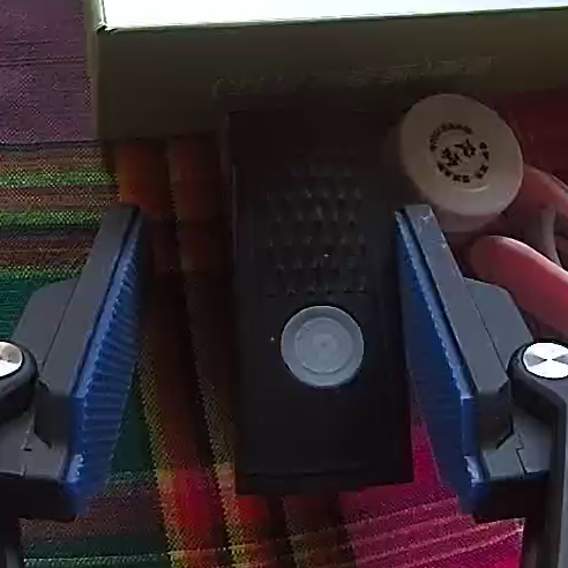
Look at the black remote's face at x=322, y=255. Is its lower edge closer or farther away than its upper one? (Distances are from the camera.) Closer
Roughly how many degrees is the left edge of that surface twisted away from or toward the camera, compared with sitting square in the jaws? 2° toward the camera
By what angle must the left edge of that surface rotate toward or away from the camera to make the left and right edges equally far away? Turn it 7° away from the camera
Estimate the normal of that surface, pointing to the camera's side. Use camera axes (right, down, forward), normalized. (0.07, -0.30, -0.95)
